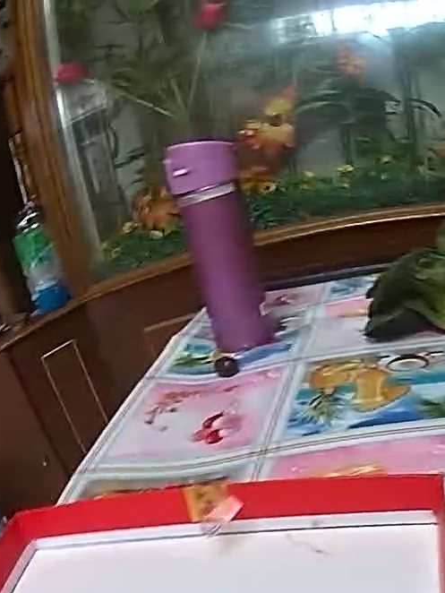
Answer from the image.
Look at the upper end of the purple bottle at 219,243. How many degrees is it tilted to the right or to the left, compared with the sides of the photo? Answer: Left by 13 degrees
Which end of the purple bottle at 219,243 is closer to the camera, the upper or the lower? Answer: Upper
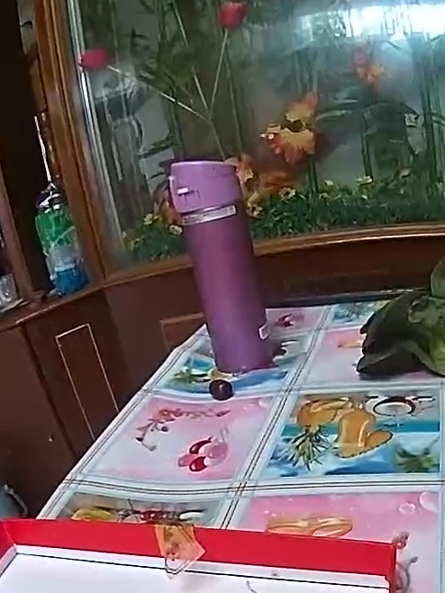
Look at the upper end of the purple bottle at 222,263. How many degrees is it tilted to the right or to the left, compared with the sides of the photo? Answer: Left by 12 degrees
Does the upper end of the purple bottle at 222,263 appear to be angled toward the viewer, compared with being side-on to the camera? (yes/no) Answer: Yes
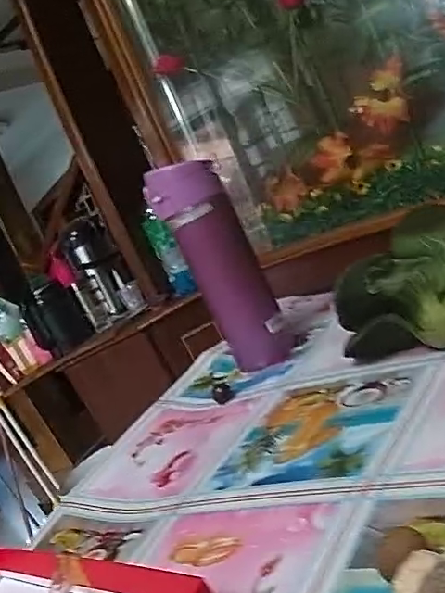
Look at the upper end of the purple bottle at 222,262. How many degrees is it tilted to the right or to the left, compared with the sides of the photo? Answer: Left by 25 degrees
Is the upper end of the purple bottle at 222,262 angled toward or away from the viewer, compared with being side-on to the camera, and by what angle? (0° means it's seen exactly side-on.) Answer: Toward by 4 degrees
